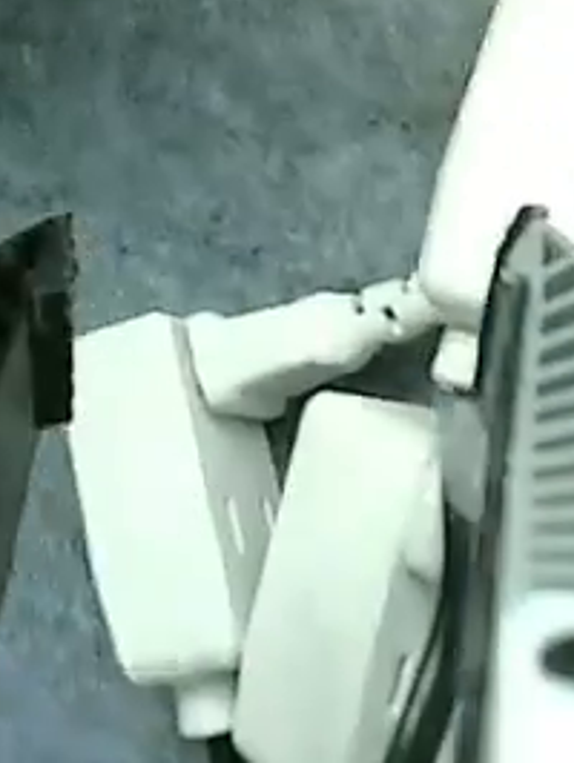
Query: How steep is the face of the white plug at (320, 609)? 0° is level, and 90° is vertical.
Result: 5 degrees
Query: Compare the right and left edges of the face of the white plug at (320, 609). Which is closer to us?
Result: Right
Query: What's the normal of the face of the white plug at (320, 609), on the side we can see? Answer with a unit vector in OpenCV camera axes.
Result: (-0.50, -0.04, -0.86)
